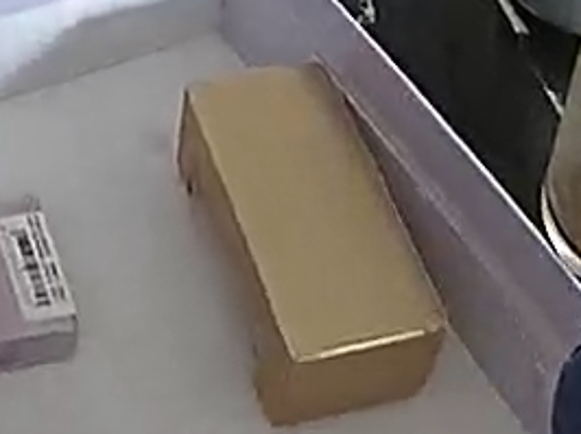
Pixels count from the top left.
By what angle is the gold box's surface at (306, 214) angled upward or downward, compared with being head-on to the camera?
39° upward
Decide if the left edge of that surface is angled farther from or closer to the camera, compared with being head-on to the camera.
closer to the camera
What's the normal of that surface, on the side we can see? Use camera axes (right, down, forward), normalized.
(0.13, -0.62, -0.77)
